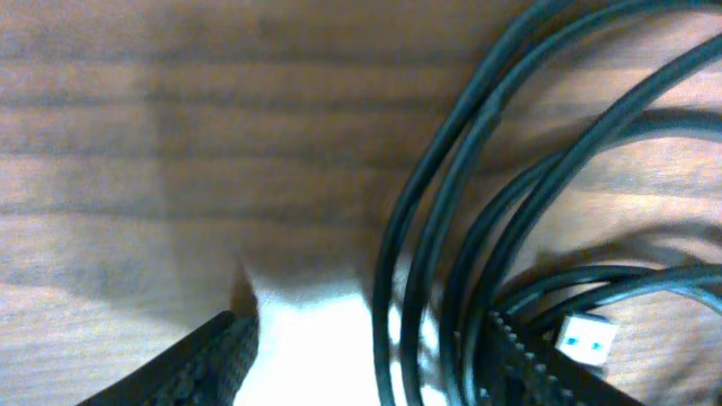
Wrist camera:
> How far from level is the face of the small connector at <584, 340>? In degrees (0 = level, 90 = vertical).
2°
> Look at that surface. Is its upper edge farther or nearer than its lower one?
nearer
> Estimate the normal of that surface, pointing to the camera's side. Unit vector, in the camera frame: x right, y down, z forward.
[0.05, 0.26, -0.96]
